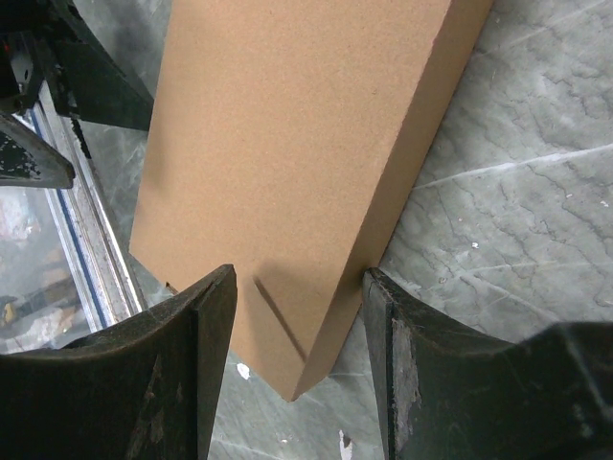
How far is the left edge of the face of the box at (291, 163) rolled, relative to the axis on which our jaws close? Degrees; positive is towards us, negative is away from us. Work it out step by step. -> Normal (right, down, forward): [-0.60, 0.10, -0.79]
Line between the fingertips: [1.00, 0.01, -0.02]
Result: -36
